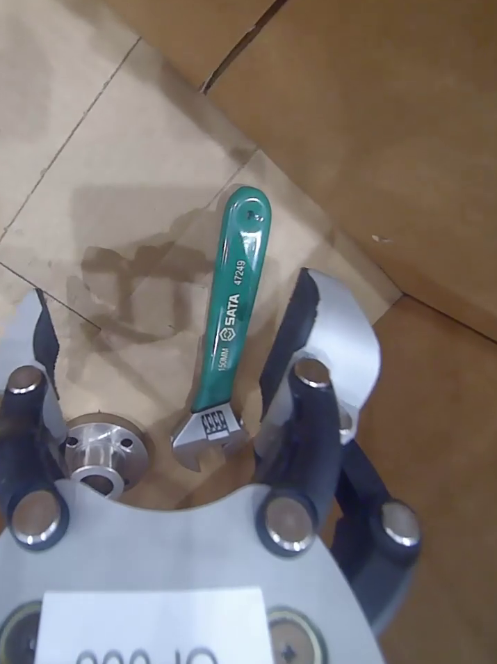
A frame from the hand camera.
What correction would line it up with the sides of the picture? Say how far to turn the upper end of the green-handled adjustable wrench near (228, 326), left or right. turn it left by 9°
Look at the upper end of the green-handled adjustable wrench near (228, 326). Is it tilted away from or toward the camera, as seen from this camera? toward the camera
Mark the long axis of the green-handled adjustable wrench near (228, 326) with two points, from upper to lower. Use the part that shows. (249, 187) and (203, 473)
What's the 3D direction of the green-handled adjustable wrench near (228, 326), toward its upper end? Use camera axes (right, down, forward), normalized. (0.17, -0.87, -0.45)
